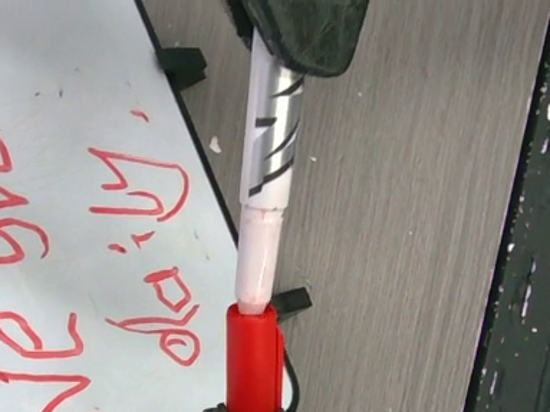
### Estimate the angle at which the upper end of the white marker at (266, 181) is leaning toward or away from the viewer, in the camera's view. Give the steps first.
Ends: upper (282, 34); lower (251, 314)
Axis, lower to upper (right, down, forward): (0.11, -0.95, -0.29)
Result: 15 degrees toward the viewer

